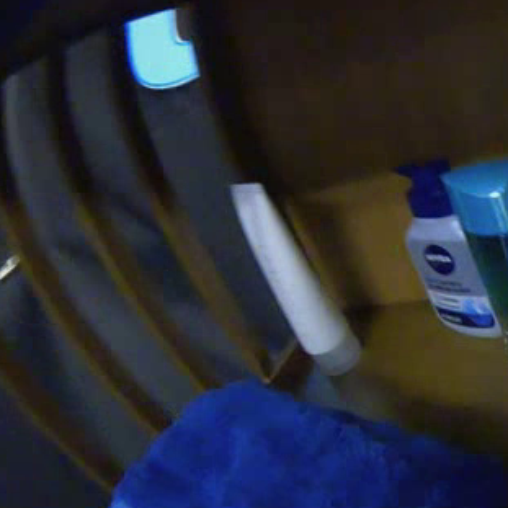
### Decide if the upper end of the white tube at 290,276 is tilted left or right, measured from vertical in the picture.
Left.

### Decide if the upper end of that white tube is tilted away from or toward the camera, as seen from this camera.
Toward.

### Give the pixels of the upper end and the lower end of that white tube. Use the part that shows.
241,180 and 349,370

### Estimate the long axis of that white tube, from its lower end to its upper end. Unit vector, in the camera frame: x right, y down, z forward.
(-0.48, -0.83, -0.29)

